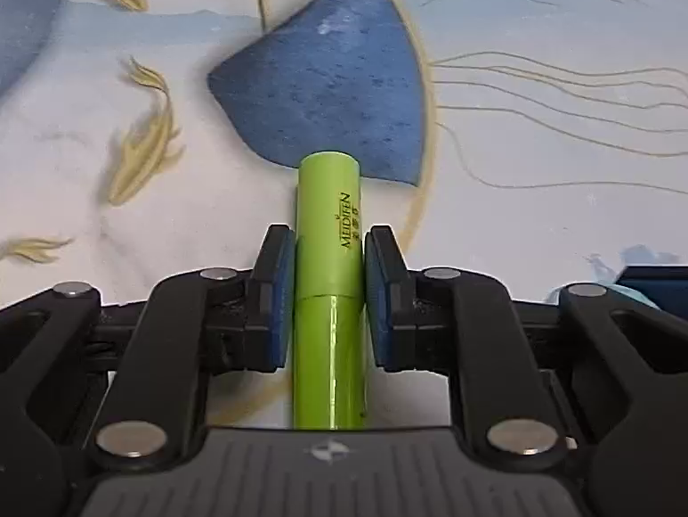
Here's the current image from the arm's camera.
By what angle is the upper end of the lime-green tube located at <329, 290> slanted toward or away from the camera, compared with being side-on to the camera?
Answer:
away by 26 degrees
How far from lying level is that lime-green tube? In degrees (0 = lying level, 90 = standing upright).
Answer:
5 degrees
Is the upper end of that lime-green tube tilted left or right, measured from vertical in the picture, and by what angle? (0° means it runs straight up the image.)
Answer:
left by 2 degrees
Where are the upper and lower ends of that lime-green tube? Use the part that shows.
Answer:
<323, 151> and <334, 428>
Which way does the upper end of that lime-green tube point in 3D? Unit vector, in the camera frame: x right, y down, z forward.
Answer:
[-0.05, -0.88, 0.46]
